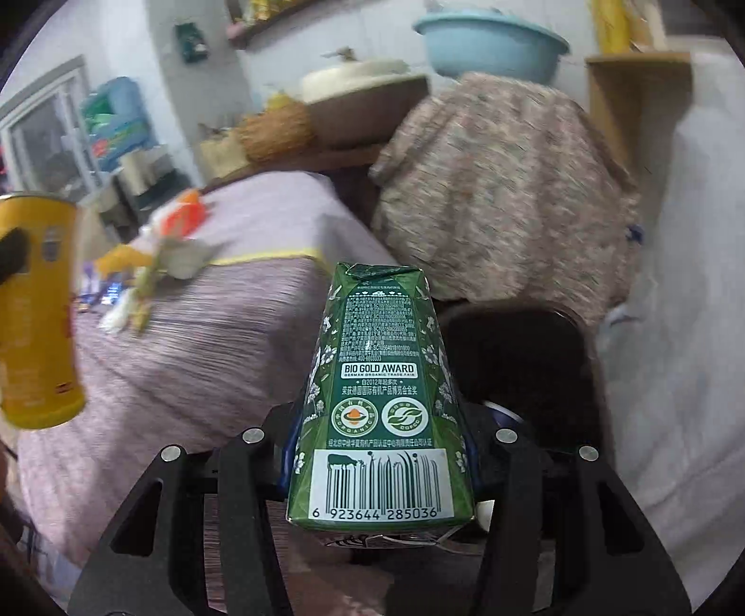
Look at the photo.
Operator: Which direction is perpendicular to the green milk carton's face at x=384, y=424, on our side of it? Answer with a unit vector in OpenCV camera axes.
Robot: (-0.02, -0.75, -0.66)
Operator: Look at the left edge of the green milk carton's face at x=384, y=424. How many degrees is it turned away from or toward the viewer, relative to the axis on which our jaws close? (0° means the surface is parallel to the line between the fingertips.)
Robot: 0°
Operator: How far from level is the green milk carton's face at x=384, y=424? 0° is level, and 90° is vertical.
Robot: 13°
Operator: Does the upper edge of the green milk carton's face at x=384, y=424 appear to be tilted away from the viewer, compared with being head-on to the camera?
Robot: yes
